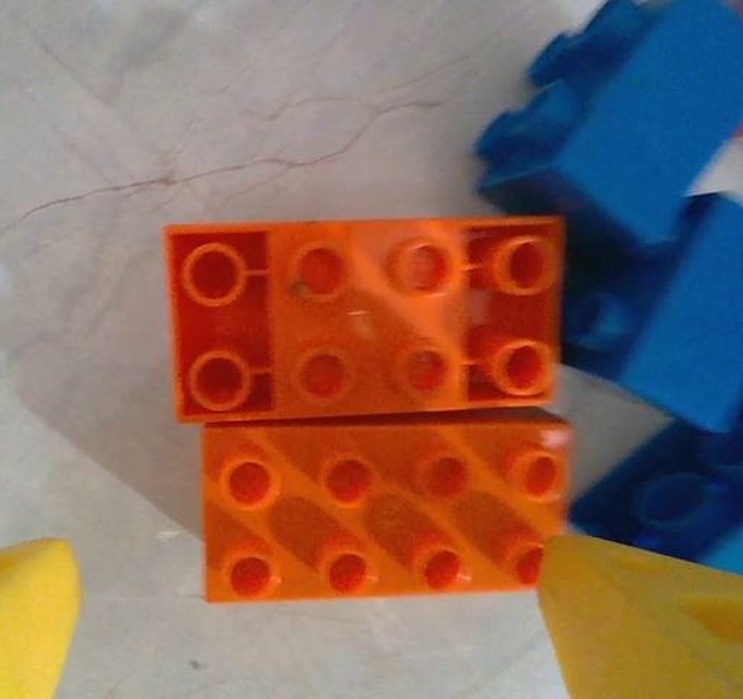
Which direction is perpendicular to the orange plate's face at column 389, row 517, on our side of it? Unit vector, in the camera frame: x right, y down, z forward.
[0.16, 0.16, -0.97]
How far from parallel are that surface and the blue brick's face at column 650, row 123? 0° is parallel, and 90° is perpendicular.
0°
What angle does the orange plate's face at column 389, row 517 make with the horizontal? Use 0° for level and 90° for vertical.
2°
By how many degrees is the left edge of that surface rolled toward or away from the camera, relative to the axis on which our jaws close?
toward by 3°
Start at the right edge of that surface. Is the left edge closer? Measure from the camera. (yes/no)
yes
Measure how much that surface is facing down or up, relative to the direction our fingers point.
up by 17°
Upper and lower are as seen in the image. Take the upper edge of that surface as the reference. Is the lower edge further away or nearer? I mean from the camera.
further away
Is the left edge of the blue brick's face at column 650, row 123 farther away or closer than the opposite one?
closer
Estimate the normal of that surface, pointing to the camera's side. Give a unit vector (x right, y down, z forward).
[0.16, 0.16, -0.97]
